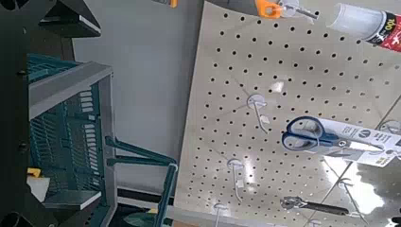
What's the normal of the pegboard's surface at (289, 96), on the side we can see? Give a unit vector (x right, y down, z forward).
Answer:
(-0.09, 0.49, -0.87)
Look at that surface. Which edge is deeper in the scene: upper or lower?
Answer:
The lower edge.
